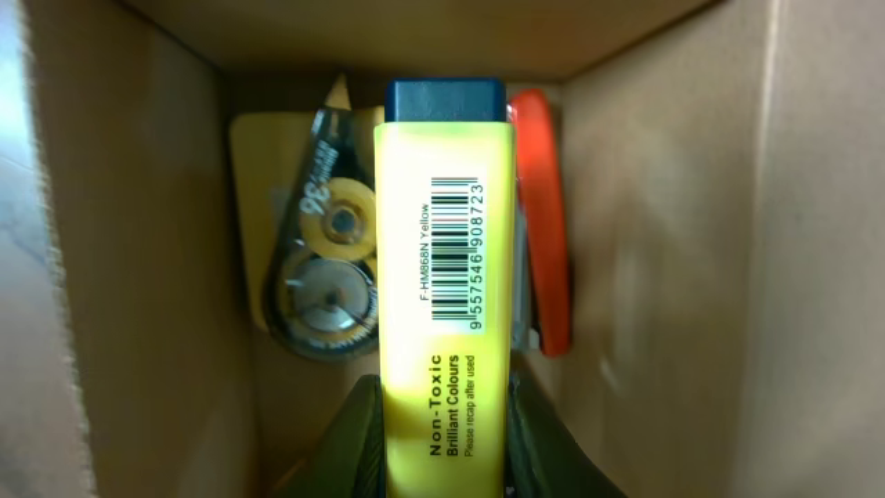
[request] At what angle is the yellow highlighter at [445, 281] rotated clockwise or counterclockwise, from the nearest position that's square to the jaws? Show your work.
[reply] Ends: upper [443, 79]; lower [446, 497]
Axis, lower to upper (right, down, forward): [-0.01, -0.99, -0.17]
Fingers: [0.00, -0.42, 0.91]
Result: counterclockwise by 1°
